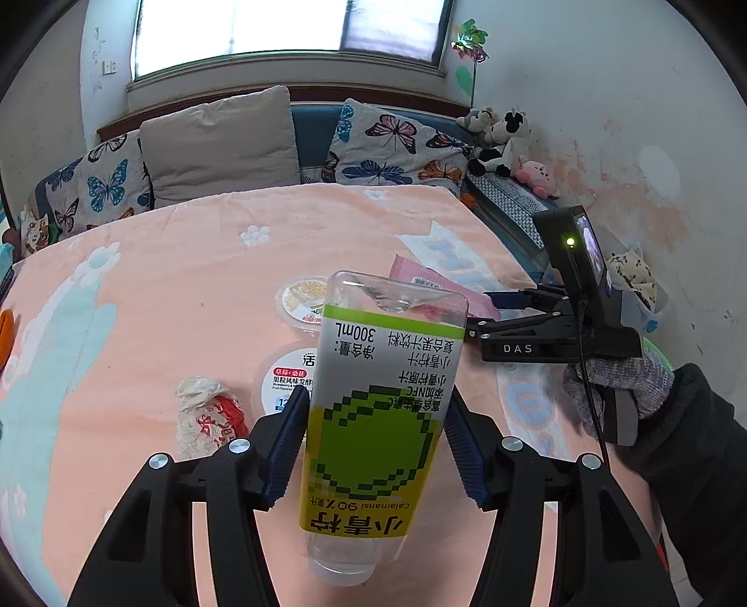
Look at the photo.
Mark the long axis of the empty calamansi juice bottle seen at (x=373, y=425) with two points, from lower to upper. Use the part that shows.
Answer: (x=343, y=568) and (x=399, y=279)
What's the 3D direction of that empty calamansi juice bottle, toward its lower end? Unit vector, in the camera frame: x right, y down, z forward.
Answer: (-0.16, 0.99, 0.06)
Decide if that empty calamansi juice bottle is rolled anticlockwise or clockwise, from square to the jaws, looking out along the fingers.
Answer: clockwise
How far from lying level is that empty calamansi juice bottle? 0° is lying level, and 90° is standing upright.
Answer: 47 degrees
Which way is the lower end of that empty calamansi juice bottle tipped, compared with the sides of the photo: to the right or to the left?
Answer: left
